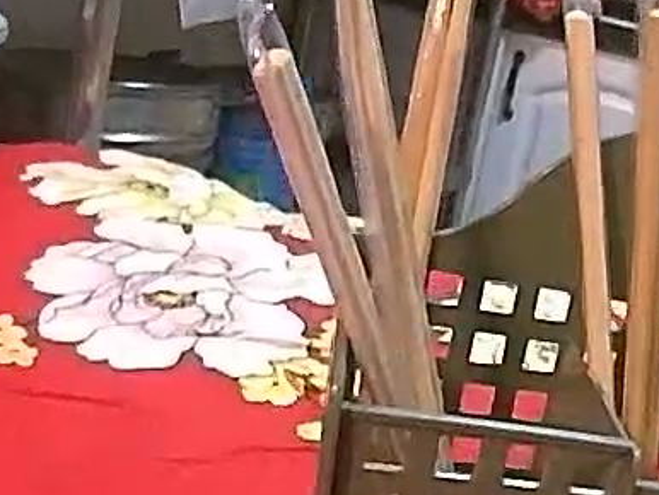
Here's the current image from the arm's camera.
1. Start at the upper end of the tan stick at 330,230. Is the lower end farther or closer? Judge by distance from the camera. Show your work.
Ends: lower 395,409; upper 268,51
Axis, upper to lower (right, down, forward): (0.29, 0.80, 0.53)
Result: Farther.
